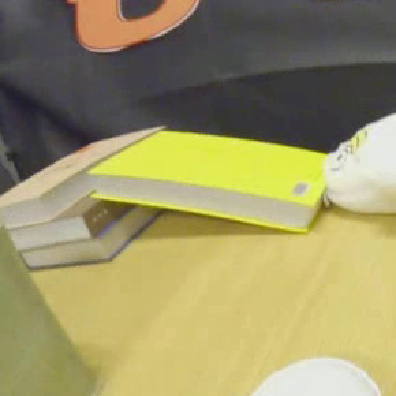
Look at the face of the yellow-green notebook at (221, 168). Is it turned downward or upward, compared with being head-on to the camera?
Up
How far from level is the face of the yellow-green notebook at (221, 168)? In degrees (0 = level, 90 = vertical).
23°
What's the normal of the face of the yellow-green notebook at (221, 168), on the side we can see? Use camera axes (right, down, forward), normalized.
[-0.01, -0.84, -0.54]
